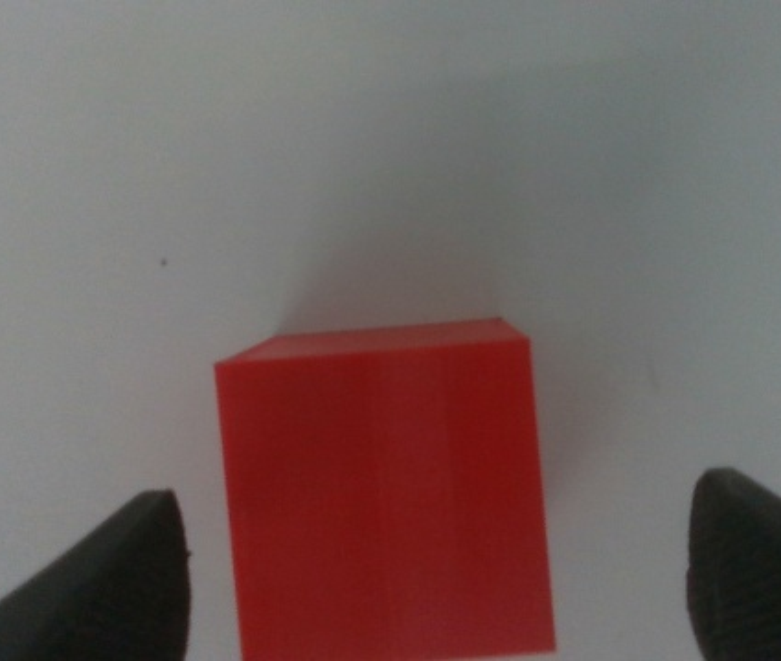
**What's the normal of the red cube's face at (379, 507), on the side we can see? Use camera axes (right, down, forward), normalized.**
x=-0.01, y=0.00, z=-1.00

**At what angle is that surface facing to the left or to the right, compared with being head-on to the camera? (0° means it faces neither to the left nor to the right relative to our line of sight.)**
2 degrees to the left

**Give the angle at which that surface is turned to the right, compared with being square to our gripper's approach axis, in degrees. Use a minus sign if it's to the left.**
2

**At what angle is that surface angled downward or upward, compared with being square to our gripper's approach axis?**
21 degrees upward

